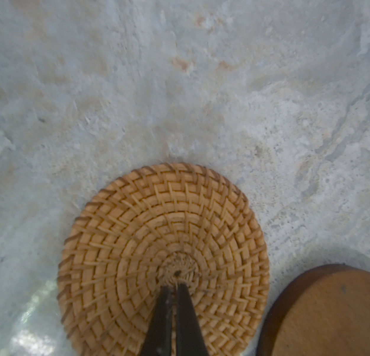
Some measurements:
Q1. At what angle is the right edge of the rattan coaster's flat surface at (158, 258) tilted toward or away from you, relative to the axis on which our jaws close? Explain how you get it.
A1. Normal (right, down, forward): [0.25, -0.06, -0.97]
Line between the fingertips: [1.00, 0.00, 0.07]
Result: away by 11 deg

